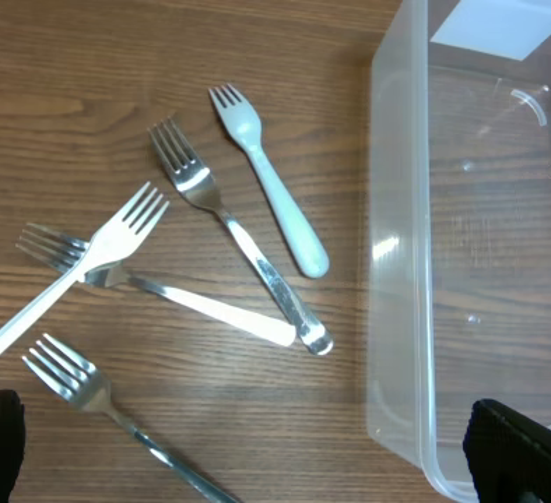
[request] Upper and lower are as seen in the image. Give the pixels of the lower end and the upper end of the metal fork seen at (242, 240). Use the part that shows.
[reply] (329, 351) and (152, 127)
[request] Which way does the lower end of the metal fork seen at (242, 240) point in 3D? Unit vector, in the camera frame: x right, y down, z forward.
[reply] (0.62, 0.78, -0.03)
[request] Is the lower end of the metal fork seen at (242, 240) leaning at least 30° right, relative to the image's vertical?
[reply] Yep
